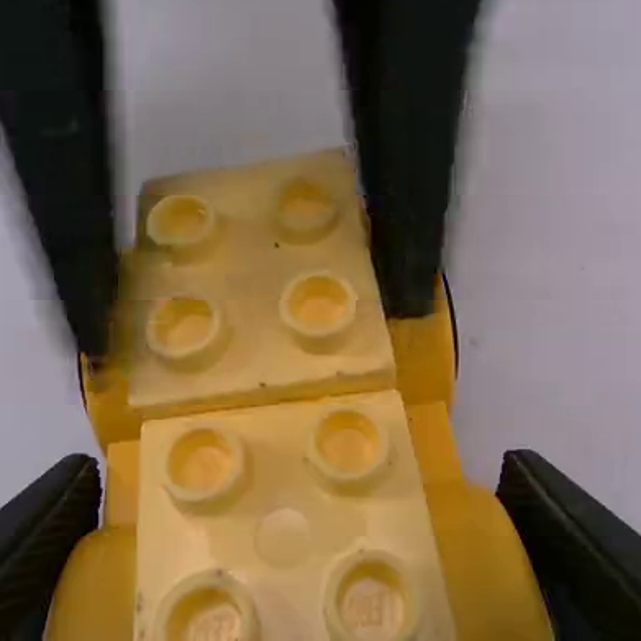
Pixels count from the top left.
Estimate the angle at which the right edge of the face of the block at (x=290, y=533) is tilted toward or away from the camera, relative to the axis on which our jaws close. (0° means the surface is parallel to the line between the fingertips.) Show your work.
Normal (right, down, forward): x=-0.02, y=-0.51, z=-0.86
Line between the fingertips: x=1.00, y=-0.01, z=0.01
Result: Toward by 1°
